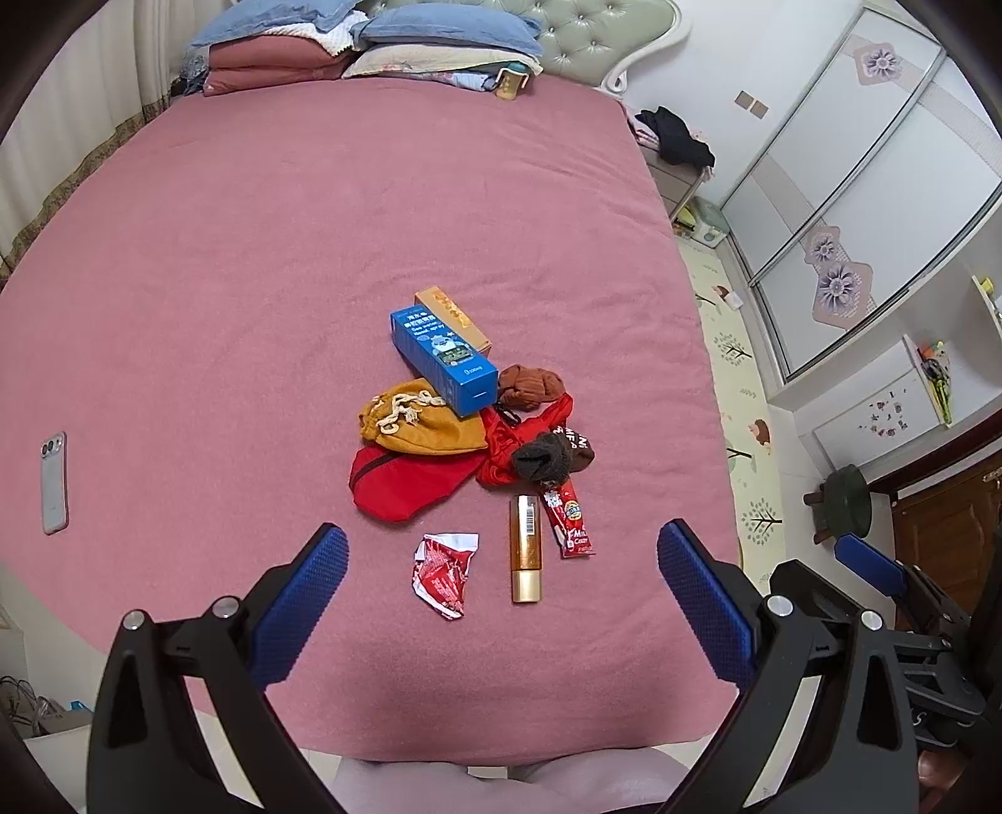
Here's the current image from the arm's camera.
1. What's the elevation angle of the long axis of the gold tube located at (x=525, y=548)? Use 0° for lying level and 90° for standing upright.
2 deg
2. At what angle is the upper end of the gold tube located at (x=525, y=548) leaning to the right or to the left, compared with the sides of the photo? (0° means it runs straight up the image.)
to the left by 2 deg
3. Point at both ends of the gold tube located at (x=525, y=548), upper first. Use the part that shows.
(x=524, y=494) and (x=527, y=602)
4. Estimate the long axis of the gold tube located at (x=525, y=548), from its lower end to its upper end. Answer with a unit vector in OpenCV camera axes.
x=-0.02, y=-0.91, z=0.41
